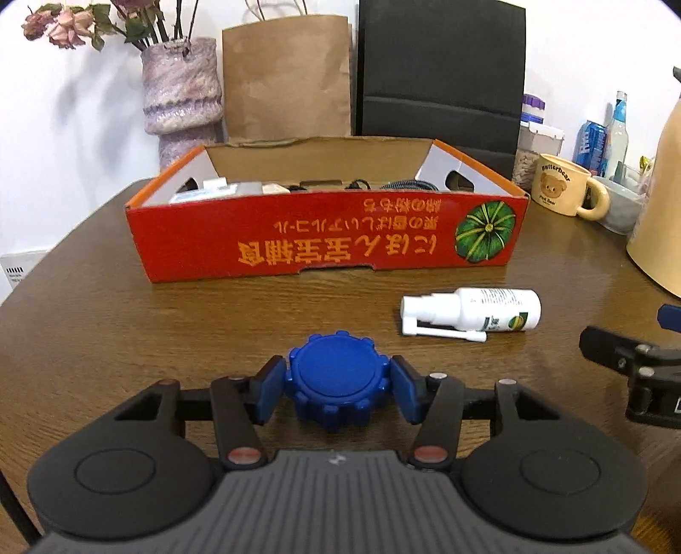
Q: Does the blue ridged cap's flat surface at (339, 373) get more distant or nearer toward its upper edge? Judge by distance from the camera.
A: More distant.
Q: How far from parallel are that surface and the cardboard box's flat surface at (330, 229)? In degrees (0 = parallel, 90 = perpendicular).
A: 88 degrees.
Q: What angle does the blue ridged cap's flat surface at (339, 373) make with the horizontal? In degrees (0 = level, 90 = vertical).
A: 4 degrees.
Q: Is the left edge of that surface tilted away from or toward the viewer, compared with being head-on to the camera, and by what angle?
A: Away from the viewer by 3 degrees.
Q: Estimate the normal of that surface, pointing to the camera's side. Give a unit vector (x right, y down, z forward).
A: (-0.03, -0.80, -0.60)
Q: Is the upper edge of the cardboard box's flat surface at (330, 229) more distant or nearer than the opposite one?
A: Nearer.
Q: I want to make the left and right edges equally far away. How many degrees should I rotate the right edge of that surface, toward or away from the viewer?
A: Turn it toward the viewer by 6 degrees.
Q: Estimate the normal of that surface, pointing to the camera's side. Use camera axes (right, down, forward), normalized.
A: (0.11, 0.62, -0.78)
